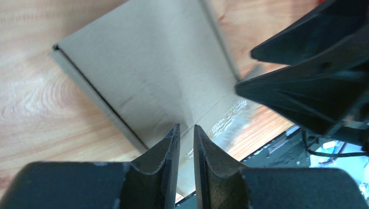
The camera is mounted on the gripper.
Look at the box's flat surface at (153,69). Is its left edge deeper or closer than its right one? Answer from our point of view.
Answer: closer
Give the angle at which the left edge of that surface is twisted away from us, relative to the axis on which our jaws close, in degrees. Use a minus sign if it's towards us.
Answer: -30
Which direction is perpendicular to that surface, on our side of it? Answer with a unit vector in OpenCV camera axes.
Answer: [0.50, 0.15, -0.85]
